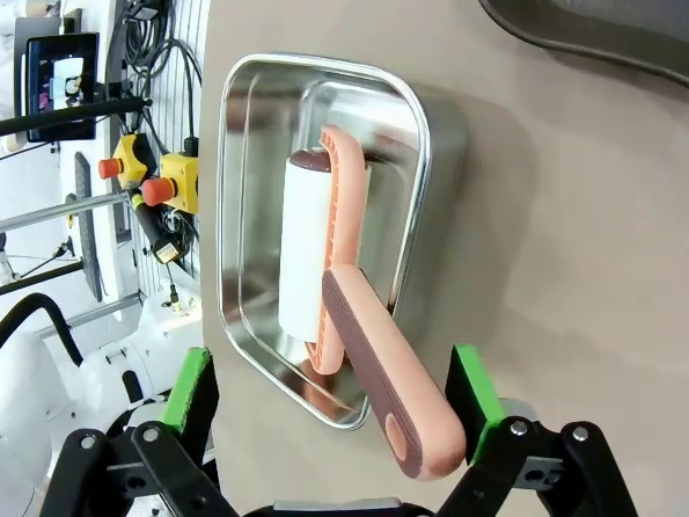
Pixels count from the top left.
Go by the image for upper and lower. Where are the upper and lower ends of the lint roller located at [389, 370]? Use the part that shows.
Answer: [332, 265] and [446, 475]
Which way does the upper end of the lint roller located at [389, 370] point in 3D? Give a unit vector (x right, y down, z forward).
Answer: (-0.28, -0.46, 0.84)
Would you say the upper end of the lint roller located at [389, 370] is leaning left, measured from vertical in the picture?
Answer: Yes.
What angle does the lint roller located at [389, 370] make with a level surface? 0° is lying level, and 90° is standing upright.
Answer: 33 deg.
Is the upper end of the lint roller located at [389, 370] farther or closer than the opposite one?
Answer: Farther.
